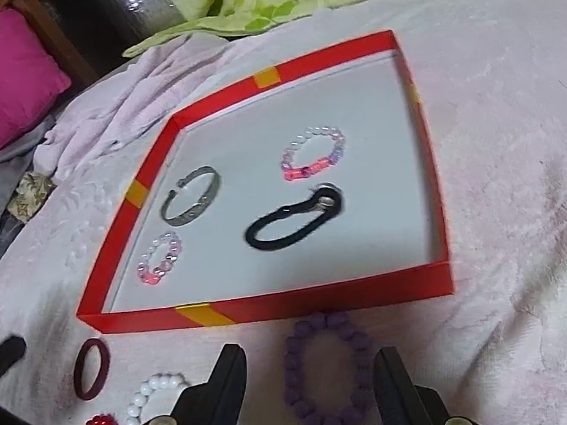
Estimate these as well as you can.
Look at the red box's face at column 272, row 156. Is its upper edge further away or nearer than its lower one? Further away.
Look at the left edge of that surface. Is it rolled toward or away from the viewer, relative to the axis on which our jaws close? Away from the viewer.
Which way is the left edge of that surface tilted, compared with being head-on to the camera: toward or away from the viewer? Away from the viewer.
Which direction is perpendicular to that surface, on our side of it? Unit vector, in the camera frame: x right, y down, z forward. [-0.44, -0.62, -0.65]
